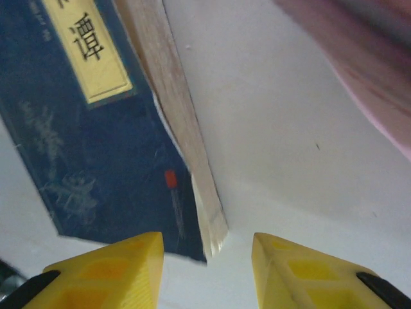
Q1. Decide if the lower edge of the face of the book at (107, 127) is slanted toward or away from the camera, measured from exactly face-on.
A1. Away

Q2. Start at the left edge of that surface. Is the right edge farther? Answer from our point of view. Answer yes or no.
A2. No

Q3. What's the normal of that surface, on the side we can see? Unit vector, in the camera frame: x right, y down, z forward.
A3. [-0.40, 0.37, -0.84]

